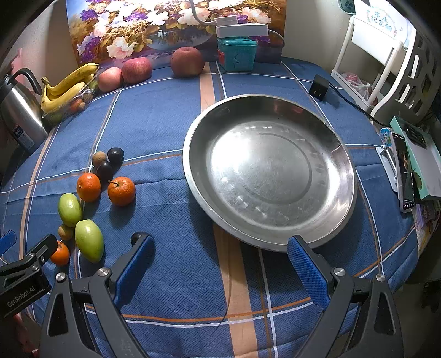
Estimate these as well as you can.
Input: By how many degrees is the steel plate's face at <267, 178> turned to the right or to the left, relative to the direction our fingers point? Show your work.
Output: Normal (right, down, forward): [0.01, -0.47, -0.89]
Fingers: [-0.01, -0.20, 0.98]
Result: 0 degrees.
